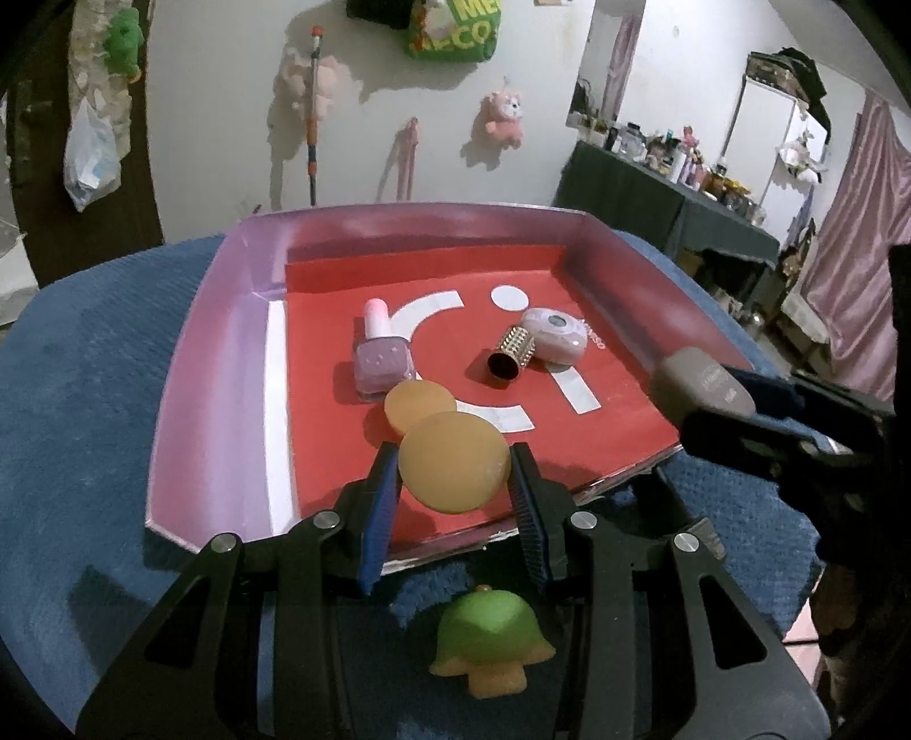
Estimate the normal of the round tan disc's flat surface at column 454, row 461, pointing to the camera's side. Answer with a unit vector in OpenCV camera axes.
[0.10, -0.60, -0.79]
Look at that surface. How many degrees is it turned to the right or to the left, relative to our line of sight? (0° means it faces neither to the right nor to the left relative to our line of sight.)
6° to the right
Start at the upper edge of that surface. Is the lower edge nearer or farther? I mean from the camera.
Nearer
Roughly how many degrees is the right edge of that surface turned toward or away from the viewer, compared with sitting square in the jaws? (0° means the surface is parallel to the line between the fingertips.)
5° away from the viewer
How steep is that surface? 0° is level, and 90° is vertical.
7°
